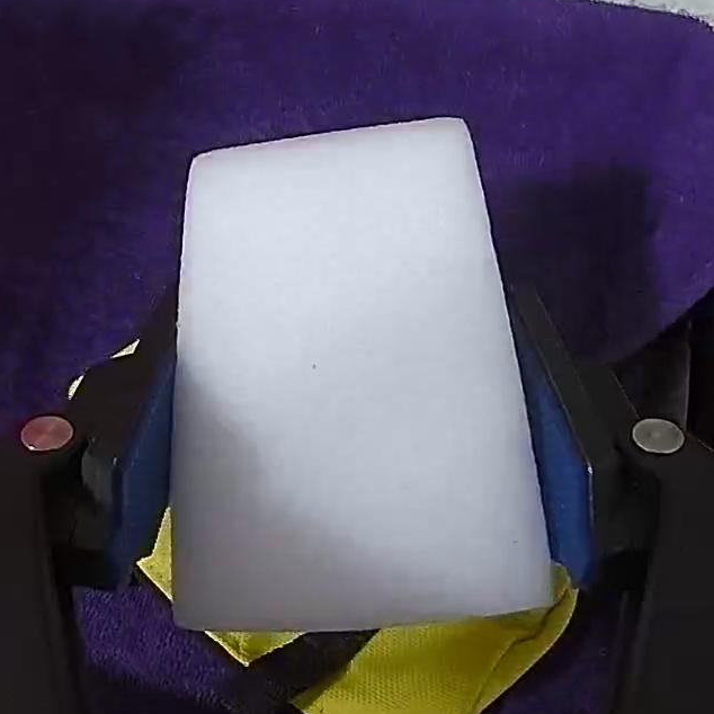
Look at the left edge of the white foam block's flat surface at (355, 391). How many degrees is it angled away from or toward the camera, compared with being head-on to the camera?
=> 7 deg away from the camera
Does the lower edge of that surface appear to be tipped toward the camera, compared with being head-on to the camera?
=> yes
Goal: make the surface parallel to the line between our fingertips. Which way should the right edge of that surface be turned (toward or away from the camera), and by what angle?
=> turn it 7 deg away from the camera
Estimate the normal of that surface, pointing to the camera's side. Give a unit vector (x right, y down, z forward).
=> (-0.11, -0.35, -0.93)
